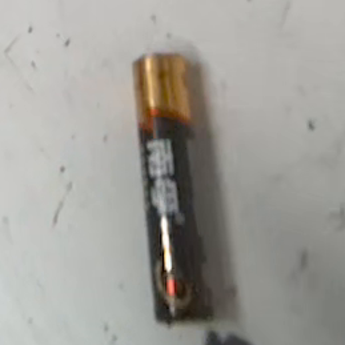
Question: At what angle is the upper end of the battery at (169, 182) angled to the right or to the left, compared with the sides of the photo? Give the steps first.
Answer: Ends: upper (160, 54); lower (179, 321)
Result: 4 deg to the left

